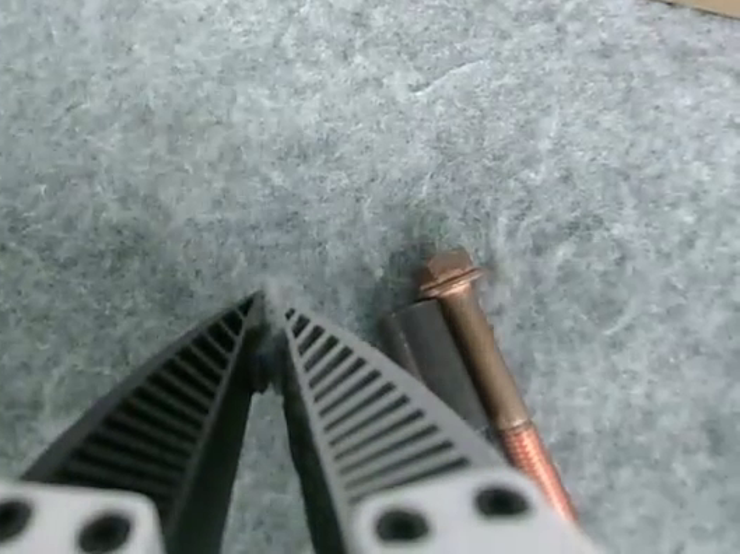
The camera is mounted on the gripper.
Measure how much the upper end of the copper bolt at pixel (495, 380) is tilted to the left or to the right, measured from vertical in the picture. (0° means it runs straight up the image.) Left by 25°
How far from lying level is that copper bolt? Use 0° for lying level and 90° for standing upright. 8°
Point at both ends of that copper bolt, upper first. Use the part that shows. (436, 255) and (563, 524)
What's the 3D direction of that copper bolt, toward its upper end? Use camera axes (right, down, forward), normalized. (-0.40, -0.91, 0.03)
